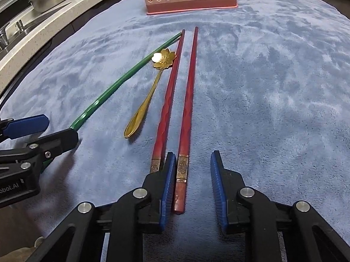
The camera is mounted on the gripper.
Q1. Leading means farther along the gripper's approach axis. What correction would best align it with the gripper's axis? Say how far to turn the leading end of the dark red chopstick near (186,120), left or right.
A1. turn it 4° left

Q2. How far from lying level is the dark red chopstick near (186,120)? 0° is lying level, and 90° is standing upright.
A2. 2°

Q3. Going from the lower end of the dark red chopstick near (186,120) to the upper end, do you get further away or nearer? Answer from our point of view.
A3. further away

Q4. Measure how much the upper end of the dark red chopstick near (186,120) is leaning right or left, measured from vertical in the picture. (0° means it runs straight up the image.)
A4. 6° right

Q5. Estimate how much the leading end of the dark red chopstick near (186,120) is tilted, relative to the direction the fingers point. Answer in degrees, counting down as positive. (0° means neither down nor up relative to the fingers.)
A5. -35

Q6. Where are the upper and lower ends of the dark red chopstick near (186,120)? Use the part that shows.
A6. (196,26) and (178,214)

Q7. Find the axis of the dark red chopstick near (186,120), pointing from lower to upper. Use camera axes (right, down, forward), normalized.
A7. (0.12, -0.82, 0.56)

